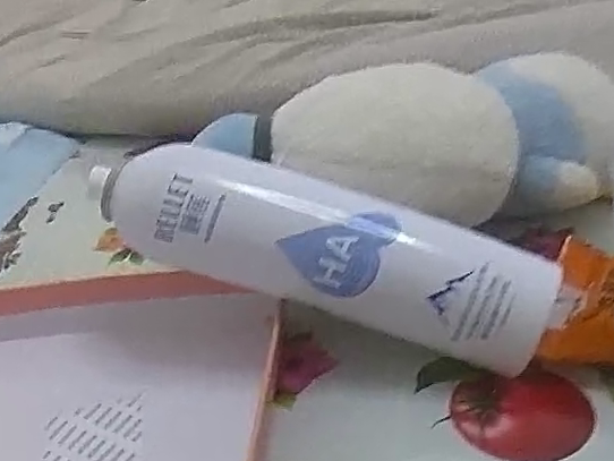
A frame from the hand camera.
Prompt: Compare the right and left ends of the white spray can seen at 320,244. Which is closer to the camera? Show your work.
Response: Ends: left 92,173; right 545,334
Axis, right to left (right, down, forward): [-0.92, -0.36, 0.18]
Result: Right.

